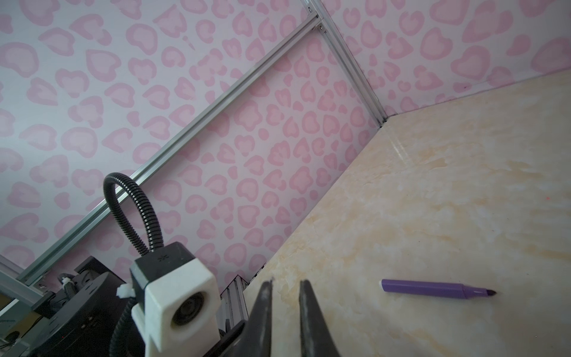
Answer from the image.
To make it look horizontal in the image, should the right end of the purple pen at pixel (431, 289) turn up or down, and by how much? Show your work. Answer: Ends: right (497, 294); left (379, 284)
Result: Turn it up by 5°
